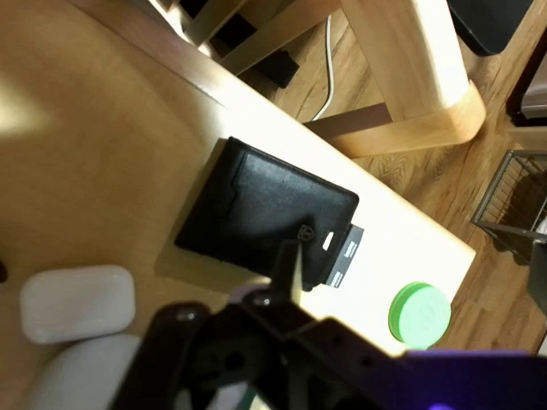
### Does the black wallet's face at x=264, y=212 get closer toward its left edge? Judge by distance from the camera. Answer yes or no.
Yes.

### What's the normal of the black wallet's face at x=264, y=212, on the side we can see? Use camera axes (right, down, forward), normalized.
(0.34, 0.20, -0.92)

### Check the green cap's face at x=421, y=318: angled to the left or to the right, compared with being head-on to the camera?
Right.

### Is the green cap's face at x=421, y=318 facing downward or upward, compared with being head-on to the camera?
Down.

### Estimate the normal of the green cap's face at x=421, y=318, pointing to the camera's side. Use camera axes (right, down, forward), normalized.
(0.24, 0.15, -0.96)

